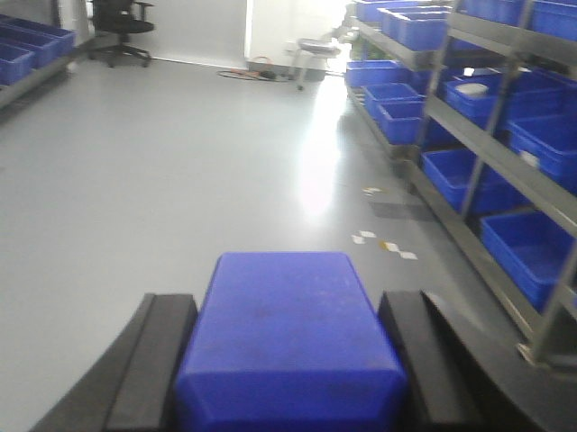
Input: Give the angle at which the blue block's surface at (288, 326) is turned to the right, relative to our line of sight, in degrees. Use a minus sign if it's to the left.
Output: 1
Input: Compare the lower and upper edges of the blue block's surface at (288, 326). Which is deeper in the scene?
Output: Upper
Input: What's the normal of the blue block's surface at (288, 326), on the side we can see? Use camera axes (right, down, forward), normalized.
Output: x=0.01, y=-0.91, z=-0.41
